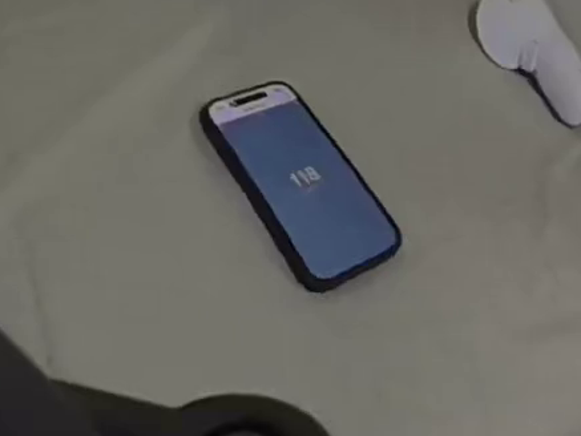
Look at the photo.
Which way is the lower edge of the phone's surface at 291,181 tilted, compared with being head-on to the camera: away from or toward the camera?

toward

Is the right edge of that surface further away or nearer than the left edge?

further away

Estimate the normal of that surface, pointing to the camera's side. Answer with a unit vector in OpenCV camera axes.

[0.32, -0.60, -0.73]

